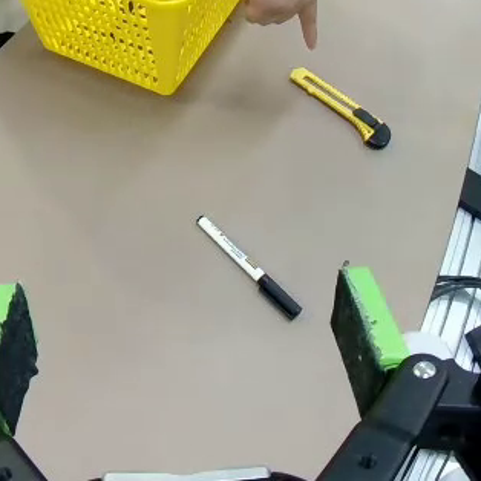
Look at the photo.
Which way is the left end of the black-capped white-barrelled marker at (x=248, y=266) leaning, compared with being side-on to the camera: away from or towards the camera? Away
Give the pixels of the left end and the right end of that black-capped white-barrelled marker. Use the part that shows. (x=199, y=217) and (x=297, y=315)
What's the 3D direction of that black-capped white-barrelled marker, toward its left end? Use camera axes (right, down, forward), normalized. (-0.68, -0.67, 0.31)
